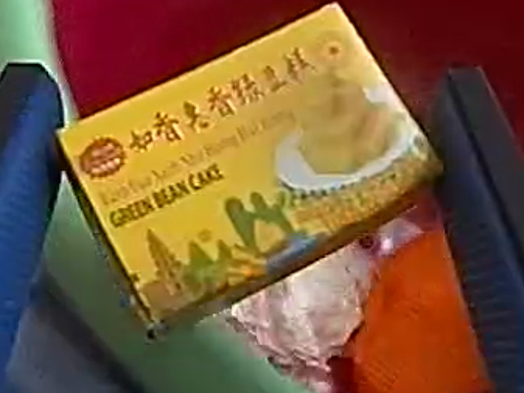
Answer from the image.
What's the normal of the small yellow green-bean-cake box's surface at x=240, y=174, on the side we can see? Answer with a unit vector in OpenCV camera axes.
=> [0.08, -0.24, -0.97]
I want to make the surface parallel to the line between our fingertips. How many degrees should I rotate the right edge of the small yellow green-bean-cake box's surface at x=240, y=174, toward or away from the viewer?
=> turn it toward the viewer by 4°
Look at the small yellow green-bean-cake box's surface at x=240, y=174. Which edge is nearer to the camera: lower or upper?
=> lower
